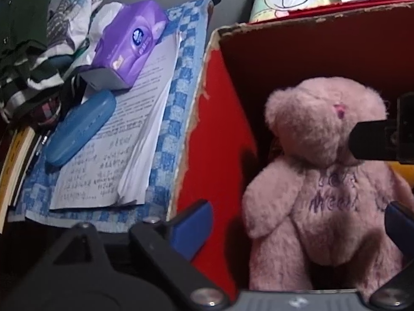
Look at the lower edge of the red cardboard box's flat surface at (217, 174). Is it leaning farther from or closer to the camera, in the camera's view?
closer
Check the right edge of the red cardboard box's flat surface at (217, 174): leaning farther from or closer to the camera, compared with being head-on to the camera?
farther
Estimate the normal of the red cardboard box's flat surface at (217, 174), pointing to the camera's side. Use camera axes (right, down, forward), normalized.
[0.87, -0.10, -0.49]
